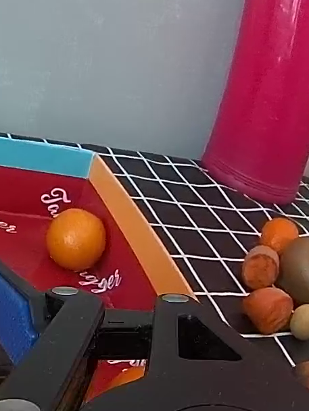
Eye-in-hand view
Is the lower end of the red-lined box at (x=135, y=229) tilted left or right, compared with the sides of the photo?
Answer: Right
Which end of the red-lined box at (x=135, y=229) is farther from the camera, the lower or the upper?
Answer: Upper
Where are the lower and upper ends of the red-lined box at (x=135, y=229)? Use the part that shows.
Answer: (x=178, y=303) and (x=88, y=157)
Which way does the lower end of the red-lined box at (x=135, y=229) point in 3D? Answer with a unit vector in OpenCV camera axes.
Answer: x=0.39, y=0.50, z=-0.77
